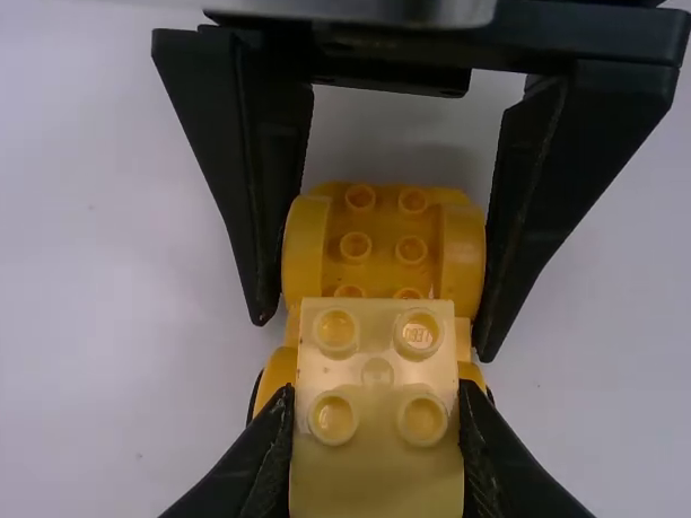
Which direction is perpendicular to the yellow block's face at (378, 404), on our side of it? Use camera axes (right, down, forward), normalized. [-0.03, -0.39, -0.92]
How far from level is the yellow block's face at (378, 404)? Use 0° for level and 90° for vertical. 2°
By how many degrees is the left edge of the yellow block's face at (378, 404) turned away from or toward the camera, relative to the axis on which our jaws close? 0°
